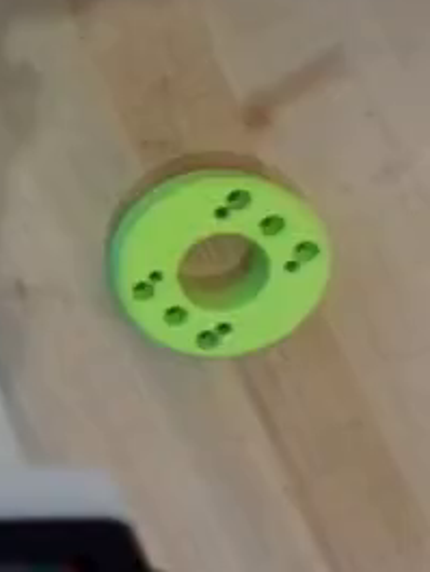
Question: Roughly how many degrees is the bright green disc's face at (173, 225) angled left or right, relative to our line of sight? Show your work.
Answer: Normal (right, down, forward): x=0.31, y=0.40, z=-0.87
Result: 17 deg right.

